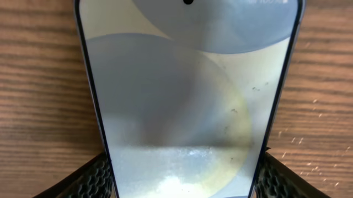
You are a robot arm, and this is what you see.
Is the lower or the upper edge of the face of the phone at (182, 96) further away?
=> the lower edge
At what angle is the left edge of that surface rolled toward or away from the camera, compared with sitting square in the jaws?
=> away from the camera by 1°
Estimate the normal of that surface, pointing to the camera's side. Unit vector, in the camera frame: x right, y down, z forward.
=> [-0.02, 0.42, -0.91]
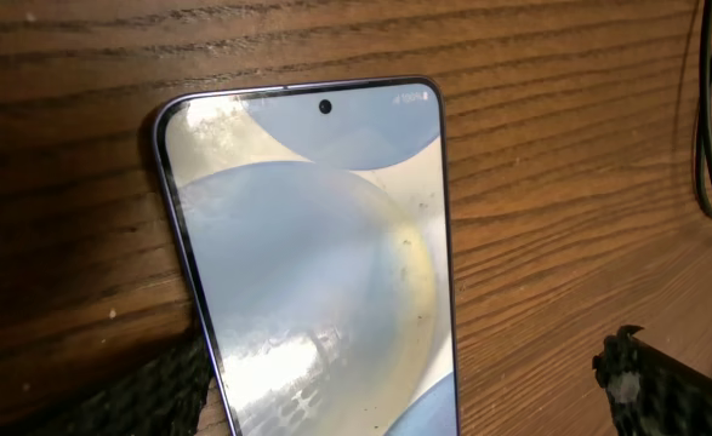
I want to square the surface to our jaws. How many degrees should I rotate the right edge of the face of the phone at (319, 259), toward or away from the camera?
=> turn it toward the camera by 33°
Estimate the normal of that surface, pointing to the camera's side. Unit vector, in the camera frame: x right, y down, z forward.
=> [0.48, 0.21, -0.86]
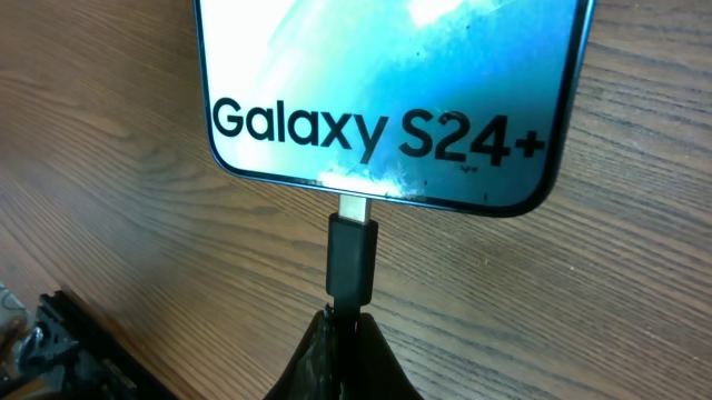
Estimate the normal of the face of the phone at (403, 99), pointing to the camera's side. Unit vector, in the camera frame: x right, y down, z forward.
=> [-0.32, 0.30, -0.90]
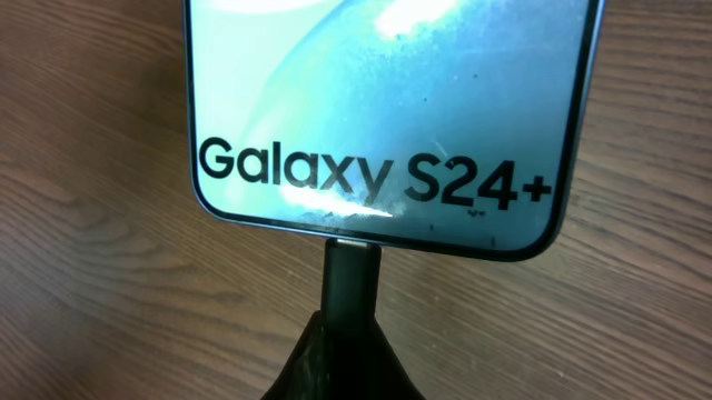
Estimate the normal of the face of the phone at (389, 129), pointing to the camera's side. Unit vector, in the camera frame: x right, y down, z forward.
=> [-0.23, 0.19, -0.95]
